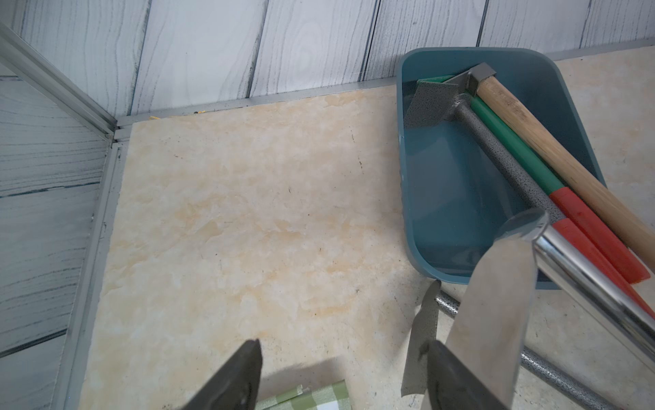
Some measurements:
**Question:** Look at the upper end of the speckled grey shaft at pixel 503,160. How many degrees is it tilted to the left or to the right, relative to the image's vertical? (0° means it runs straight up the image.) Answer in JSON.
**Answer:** {"direction": "left", "degrees": 40}

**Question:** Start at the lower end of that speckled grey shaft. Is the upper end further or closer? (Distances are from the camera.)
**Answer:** further

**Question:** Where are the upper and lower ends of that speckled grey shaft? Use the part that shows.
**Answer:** 457,105 and 555,222

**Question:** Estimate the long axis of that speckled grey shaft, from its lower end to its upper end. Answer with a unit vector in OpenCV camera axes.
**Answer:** x=-0.28, y=-0.80, z=0.53

